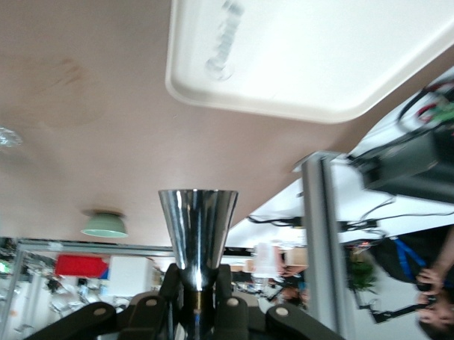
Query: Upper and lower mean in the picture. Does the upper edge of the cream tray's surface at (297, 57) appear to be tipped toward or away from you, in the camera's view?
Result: toward me
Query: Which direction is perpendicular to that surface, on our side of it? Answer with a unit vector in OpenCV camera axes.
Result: x=-0.01, y=0.93, z=-0.38
